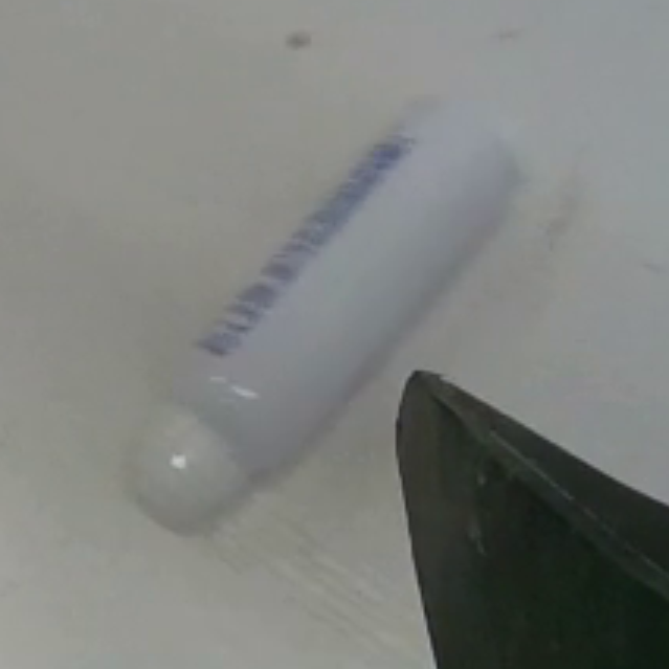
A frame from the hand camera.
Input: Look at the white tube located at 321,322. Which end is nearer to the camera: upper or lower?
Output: Lower
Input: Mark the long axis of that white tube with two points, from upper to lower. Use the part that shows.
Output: 491,119 and 154,518
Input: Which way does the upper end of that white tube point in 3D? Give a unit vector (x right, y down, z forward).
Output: (0.62, -0.75, 0.23)
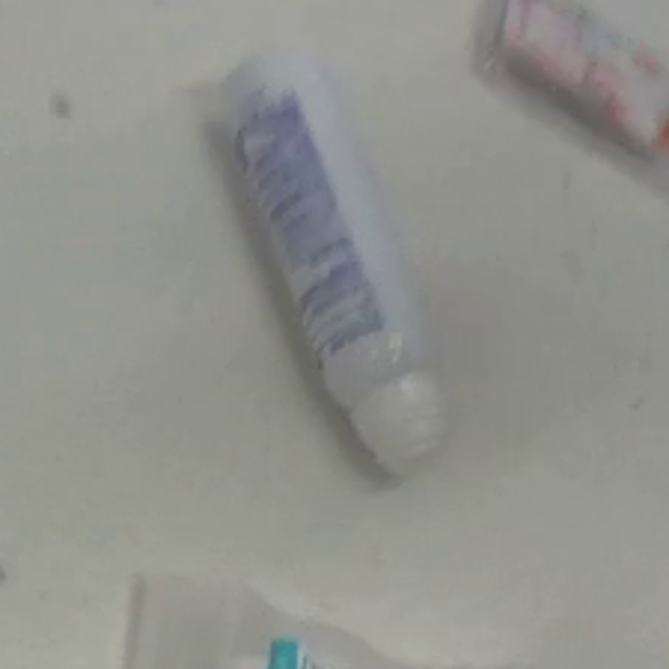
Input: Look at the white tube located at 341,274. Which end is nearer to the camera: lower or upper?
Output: Lower
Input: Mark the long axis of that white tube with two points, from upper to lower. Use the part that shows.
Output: 250,59 and 423,466
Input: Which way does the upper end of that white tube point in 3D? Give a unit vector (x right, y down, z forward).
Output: (-0.39, -0.88, 0.29)
